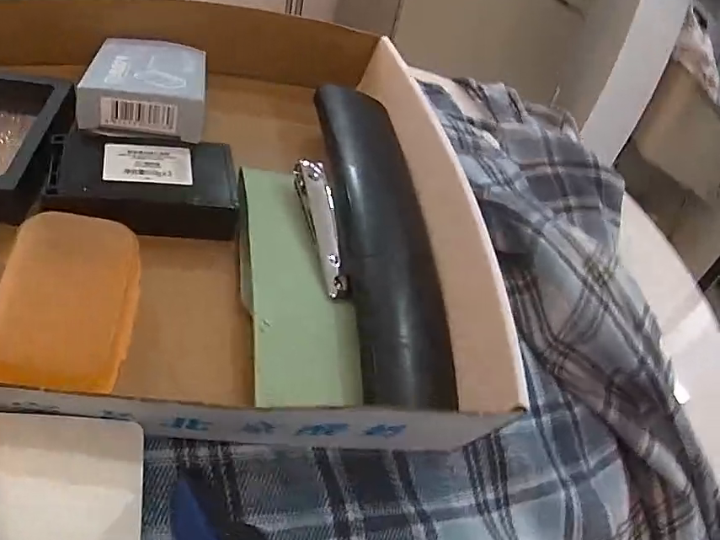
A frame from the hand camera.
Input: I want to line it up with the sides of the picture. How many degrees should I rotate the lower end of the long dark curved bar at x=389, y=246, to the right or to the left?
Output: turn it to the left by 12°
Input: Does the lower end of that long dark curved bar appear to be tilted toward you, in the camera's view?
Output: yes
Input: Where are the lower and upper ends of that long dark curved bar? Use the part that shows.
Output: x=412, y=415 and x=341, y=82
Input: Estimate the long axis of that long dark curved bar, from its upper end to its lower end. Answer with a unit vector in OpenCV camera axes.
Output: x=0.13, y=0.86, z=-0.49
